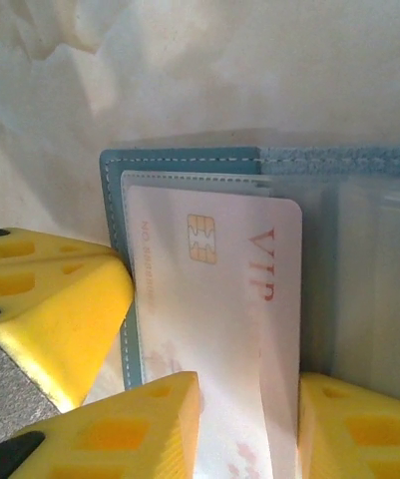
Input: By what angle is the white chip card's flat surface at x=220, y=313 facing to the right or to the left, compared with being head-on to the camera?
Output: 44 degrees left.
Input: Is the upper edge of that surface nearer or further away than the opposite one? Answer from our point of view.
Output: Nearer.
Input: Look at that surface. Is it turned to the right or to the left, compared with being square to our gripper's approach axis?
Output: Left.
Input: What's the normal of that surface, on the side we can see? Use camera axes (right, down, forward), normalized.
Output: [-0.69, 0.22, -0.70]
